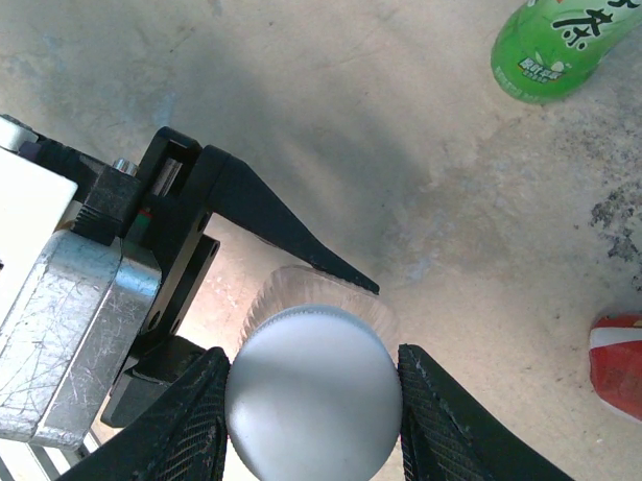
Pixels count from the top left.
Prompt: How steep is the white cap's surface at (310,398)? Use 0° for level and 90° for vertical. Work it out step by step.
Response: Normal (right, down, forward): (0.03, -0.20, -0.98)
Up: (-0.04, -0.09, -1.00)
Result: 7°.

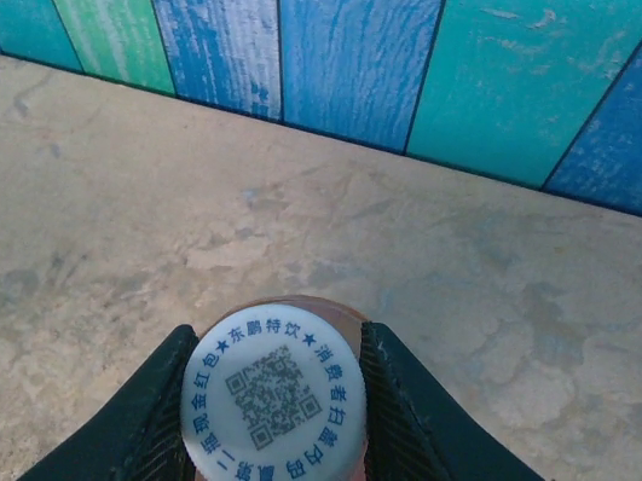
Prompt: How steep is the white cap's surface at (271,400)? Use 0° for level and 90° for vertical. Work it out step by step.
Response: Normal (right, down, forward): (0.04, -0.40, -0.91)
Up: (0.02, -0.46, -0.89)
Result: 4°.

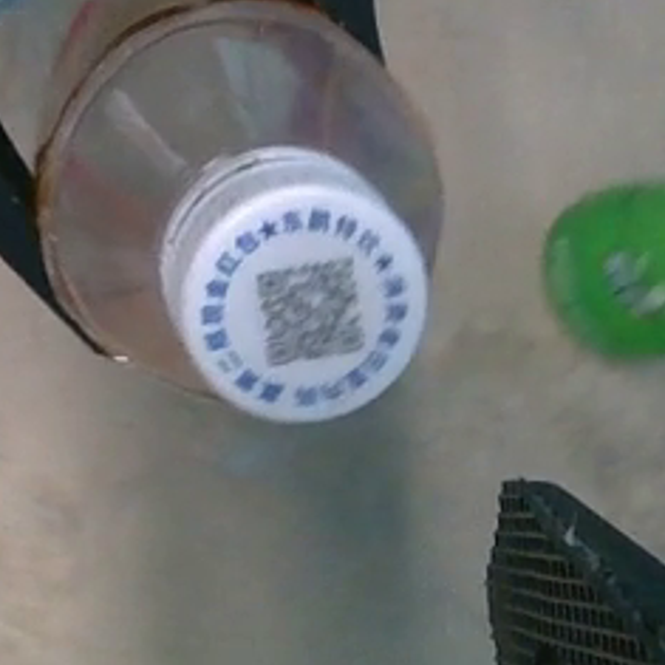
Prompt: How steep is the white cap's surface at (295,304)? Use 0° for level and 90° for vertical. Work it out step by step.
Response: Normal (right, down, forward): (0.23, 0.36, -0.90)
Up: (0.53, -0.14, -0.84)
Result: 34°.

